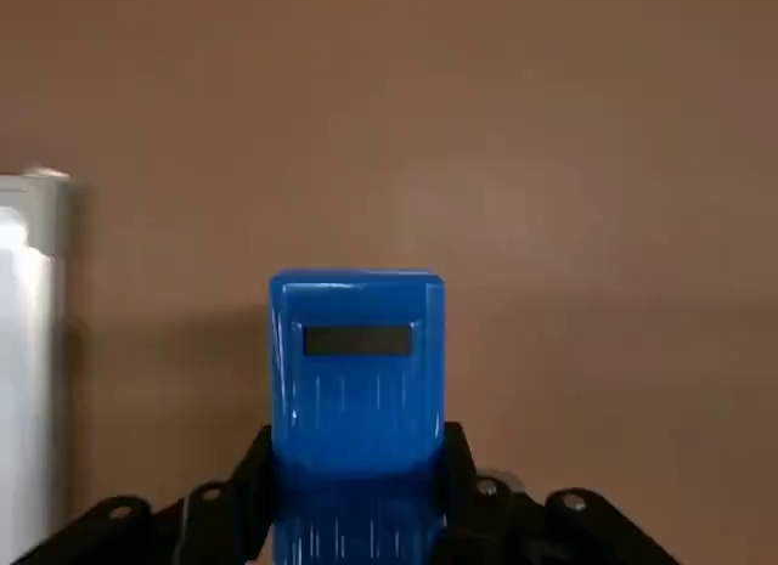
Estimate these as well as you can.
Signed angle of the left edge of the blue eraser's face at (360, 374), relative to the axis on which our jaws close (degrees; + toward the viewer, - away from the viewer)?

3

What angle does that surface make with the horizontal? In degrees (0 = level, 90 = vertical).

2°

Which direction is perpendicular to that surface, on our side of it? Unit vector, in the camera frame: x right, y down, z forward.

x=0.05, y=0.05, z=-1.00

